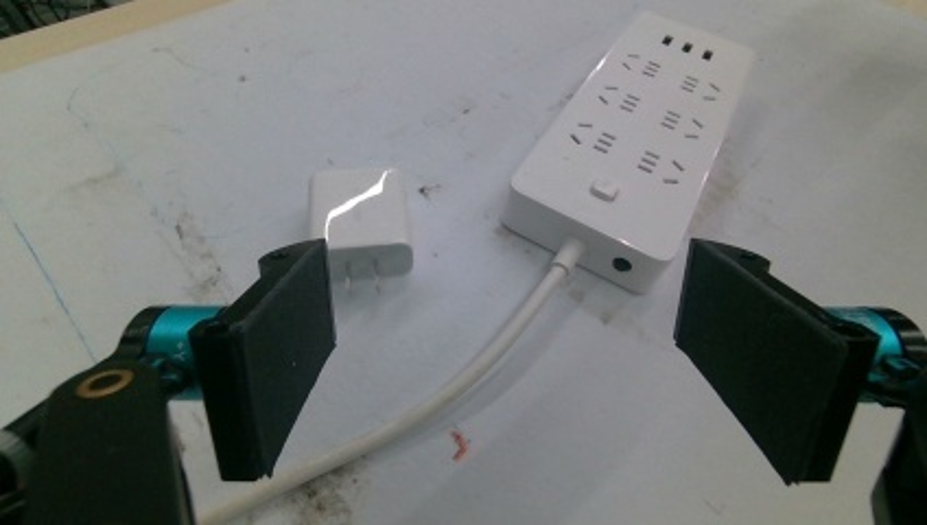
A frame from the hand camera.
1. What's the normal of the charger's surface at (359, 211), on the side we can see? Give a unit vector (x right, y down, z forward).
x=0.05, y=-0.55, z=-0.83
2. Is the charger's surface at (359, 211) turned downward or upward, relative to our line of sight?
Up.
